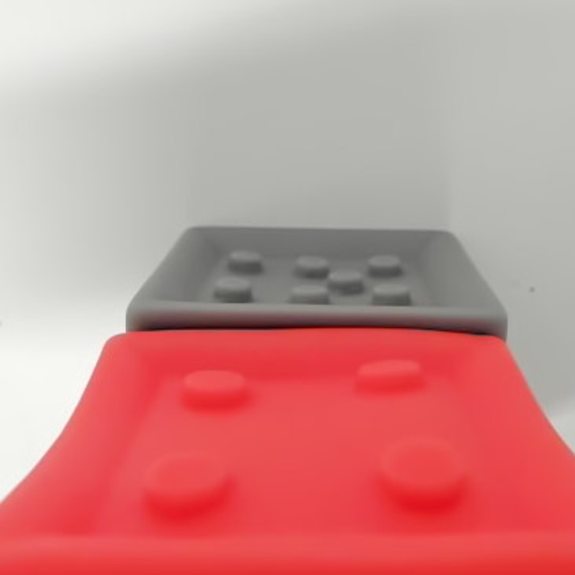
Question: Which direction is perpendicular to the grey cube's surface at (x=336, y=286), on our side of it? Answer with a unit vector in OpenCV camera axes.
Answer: (-0.03, -0.97, -0.25)

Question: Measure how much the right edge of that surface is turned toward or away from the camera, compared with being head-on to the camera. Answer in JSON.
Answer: {"direction": "toward", "degrees": 2}

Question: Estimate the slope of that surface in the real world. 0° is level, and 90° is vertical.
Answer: 89°

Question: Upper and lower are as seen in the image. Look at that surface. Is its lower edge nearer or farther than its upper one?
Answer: nearer

